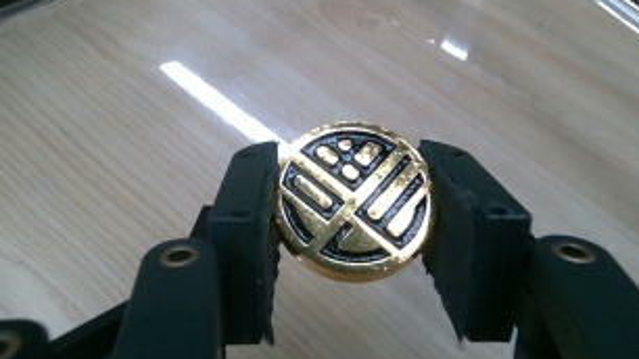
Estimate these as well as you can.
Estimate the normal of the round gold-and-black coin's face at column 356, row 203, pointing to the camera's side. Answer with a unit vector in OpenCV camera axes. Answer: (-0.04, -0.43, -0.90)
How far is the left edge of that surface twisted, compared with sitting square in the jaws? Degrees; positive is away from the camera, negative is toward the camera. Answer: 4
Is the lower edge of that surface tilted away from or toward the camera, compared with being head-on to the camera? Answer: toward
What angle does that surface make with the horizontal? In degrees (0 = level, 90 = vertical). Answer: 5°
